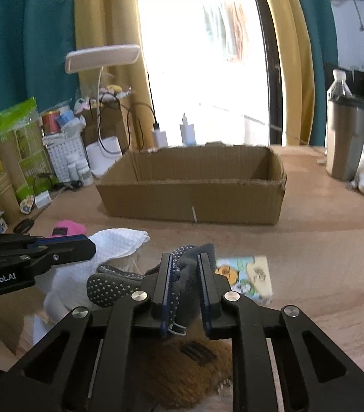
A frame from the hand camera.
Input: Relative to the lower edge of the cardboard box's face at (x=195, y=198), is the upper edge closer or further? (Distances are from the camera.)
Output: closer
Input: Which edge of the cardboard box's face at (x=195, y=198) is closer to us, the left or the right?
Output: right
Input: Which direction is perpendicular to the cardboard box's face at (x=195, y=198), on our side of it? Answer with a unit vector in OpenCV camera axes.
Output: [-0.22, 0.70, -0.68]
